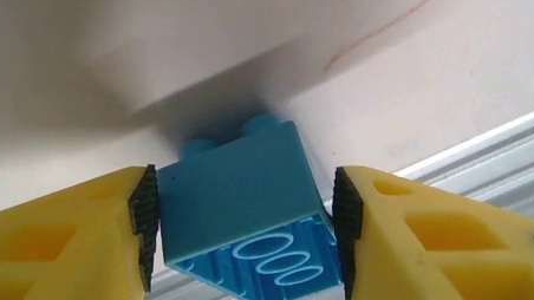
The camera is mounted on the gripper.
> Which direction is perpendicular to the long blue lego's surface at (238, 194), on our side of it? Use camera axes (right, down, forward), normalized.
(-0.24, -0.38, -0.89)
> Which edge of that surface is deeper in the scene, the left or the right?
the left edge
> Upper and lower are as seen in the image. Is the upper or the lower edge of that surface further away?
the upper edge
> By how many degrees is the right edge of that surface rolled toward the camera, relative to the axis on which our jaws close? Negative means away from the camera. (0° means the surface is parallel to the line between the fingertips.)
16
